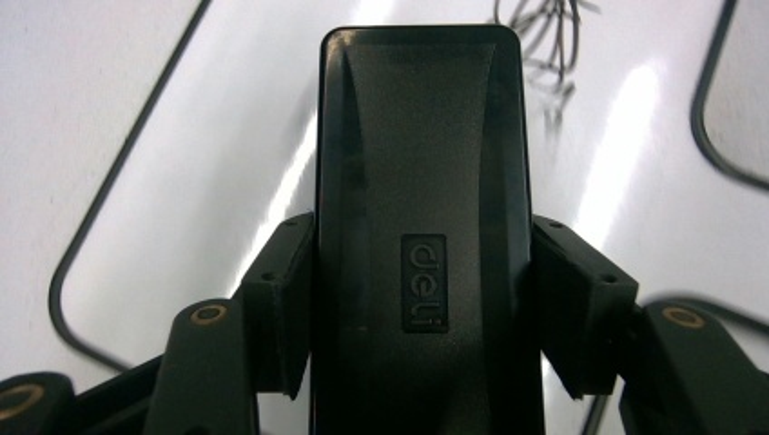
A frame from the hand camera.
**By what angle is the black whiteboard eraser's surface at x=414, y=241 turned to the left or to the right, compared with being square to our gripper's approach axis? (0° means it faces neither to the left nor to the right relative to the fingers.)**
2 degrees left

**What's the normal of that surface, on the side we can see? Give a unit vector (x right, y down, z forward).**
[-0.03, -0.17, -0.99]

